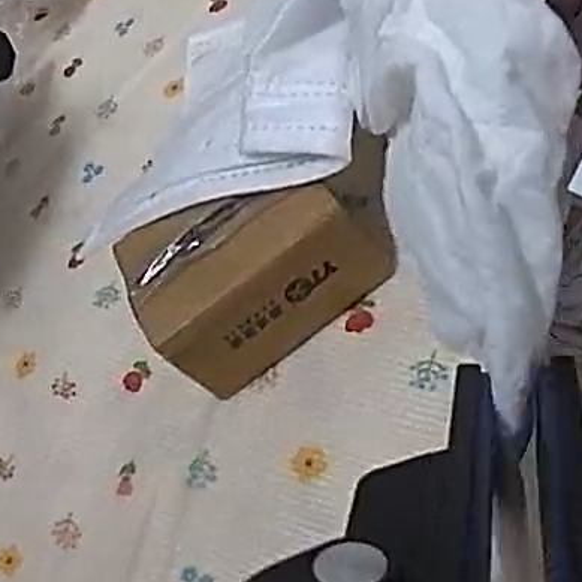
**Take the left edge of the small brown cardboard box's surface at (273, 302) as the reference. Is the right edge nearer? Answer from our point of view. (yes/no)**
No

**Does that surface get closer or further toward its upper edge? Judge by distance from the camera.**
Closer

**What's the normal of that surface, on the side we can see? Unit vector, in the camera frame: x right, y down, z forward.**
[0.37, 0.61, -0.70]

